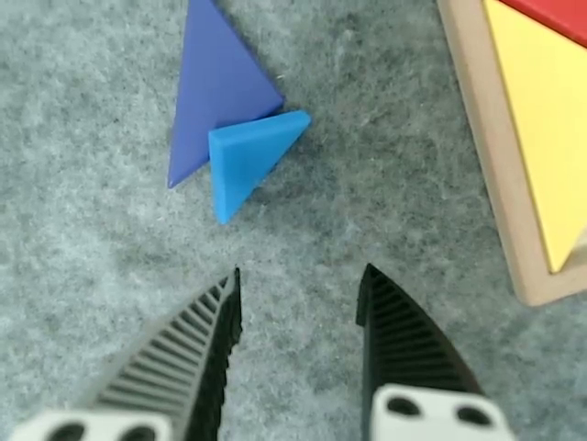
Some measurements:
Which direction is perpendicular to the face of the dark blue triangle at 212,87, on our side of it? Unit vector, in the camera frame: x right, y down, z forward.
(0.08, 0.10, -0.99)
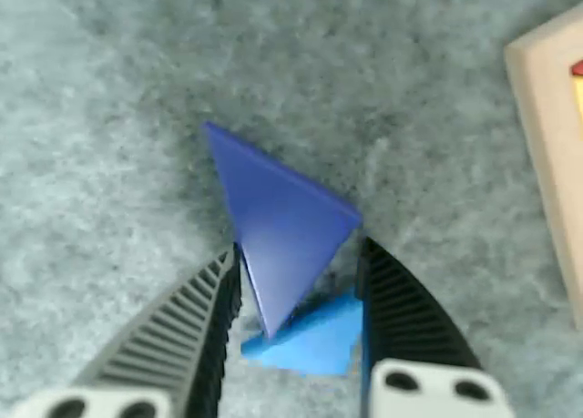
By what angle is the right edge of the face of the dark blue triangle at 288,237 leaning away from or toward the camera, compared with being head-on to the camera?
5° away from the camera
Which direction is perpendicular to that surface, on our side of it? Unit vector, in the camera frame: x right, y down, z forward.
(0.08, 0.38, -0.92)
